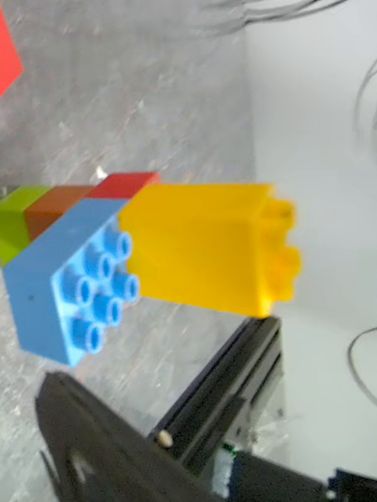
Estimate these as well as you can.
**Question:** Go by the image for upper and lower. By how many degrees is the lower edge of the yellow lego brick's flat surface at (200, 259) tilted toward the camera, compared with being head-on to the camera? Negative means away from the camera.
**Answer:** -22

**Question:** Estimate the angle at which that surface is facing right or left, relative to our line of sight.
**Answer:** 15° left

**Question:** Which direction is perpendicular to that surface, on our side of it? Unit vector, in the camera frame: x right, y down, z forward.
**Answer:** [-0.26, 0.36, -0.90]

